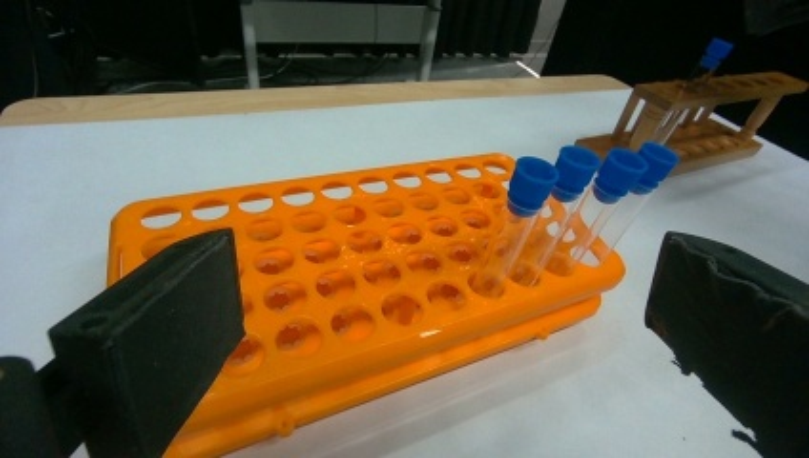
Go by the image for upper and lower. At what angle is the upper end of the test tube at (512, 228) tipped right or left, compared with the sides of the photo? Right by 24°.
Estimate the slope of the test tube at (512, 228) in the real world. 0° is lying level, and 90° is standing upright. 85°.
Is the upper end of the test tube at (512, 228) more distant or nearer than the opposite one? Nearer.
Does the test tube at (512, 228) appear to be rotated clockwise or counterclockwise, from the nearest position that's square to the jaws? Clockwise.
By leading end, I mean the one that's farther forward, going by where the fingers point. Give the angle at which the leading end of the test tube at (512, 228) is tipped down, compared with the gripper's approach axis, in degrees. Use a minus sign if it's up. 61
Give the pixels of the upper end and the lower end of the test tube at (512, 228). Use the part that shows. (543, 160) and (482, 295)
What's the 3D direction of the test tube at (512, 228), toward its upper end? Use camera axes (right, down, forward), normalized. [0.12, -0.69, -0.71]
